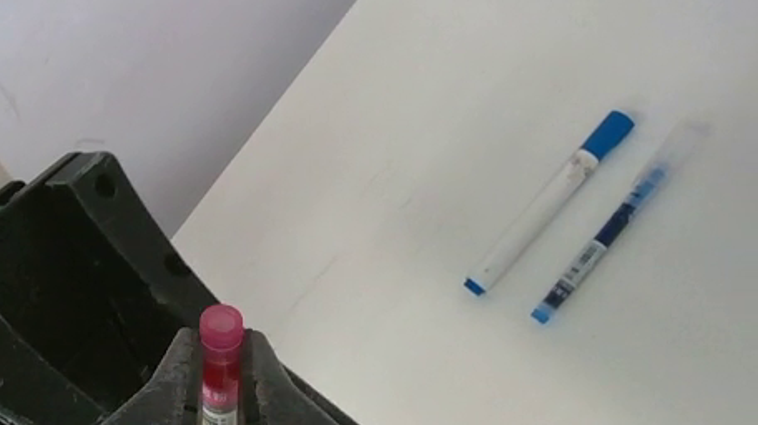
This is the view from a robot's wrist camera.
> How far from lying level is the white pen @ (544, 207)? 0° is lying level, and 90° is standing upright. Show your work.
Ends: lower (470, 291); upper (625, 115)
Axis, upper to lower (right, down, forward): (-0.63, 0.78, -0.03)
Up: (-0.53, -0.49, -0.69)
Result: 1 degree.
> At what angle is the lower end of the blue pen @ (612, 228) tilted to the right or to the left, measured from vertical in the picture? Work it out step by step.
Ends: lower (537, 321); upper (696, 124)
Result: 39 degrees to the left.
